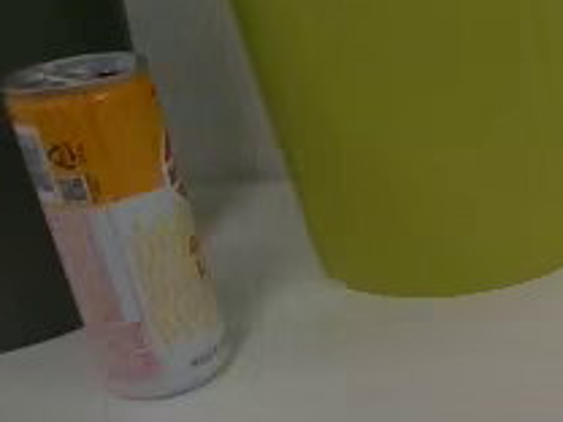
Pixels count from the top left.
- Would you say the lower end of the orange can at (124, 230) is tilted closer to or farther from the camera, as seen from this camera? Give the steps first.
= Ends: lower (175, 392); upper (70, 58)
Axis, upper to lower (right, down, forward): x=0.19, y=0.92, z=0.35
Result: Farther from the camera.
